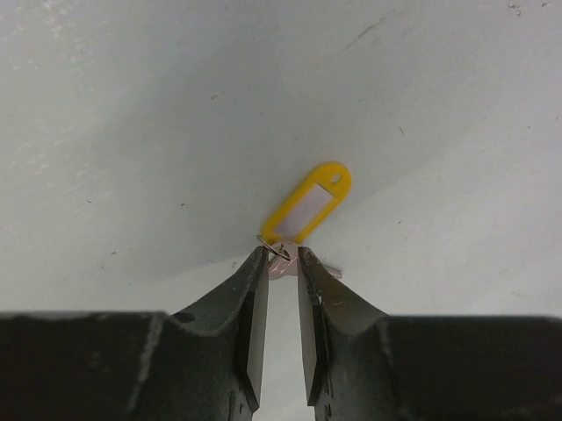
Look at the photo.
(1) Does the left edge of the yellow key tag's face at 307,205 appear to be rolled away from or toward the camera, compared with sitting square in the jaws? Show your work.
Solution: Normal (right, down, forward): [0.33, 0.53, -0.78]
Line between the fingertips: [1.00, -0.01, -0.02]
Result: toward the camera
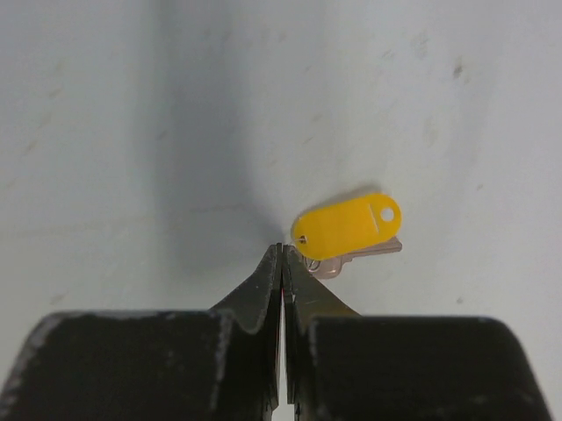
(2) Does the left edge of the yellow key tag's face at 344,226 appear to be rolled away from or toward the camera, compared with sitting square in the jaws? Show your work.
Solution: Normal (right, down, forward): [0.16, 0.07, -0.99]
Line between the fingertips: [1.00, -0.01, -0.02]
Result: toward the camera
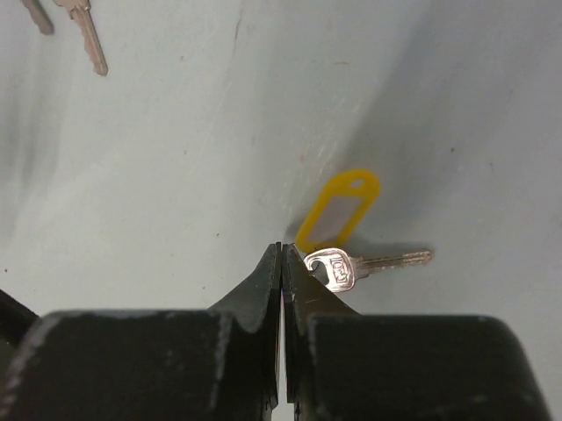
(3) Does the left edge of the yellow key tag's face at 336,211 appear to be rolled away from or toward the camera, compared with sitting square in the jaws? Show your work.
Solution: Normal (right, down, forward): [-0.32, 0.28, -0.91]
Line between the fingertips: [1.00, -0.01, -0.02]
Result: away from the camera
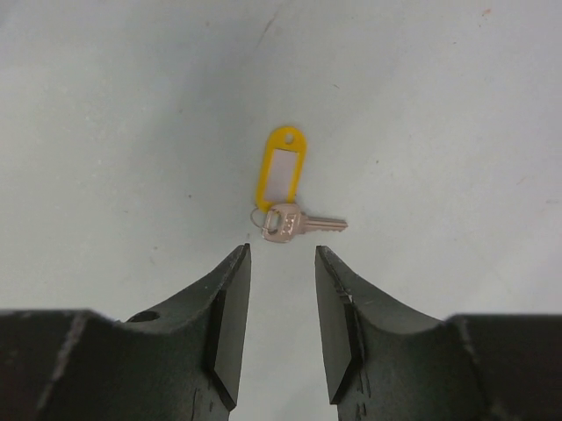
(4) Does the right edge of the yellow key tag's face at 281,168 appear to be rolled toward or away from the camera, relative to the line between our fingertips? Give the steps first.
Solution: Normal (right, down, forward): [0.29, 0.32, -0.90]
Line between the fingertips: [1.00, -0.01, -0.02]
Result: away from the camera
